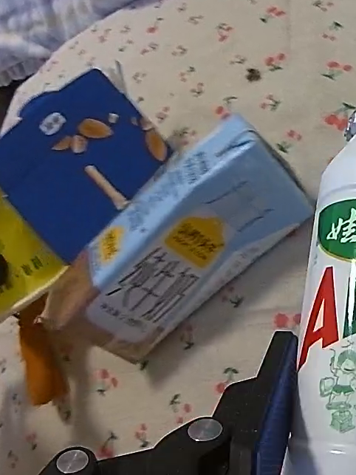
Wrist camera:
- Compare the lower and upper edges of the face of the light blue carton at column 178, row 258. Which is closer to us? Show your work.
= Normal (right, down, forward): [0.23, 0.59, -0.77]
Result: the upper edge
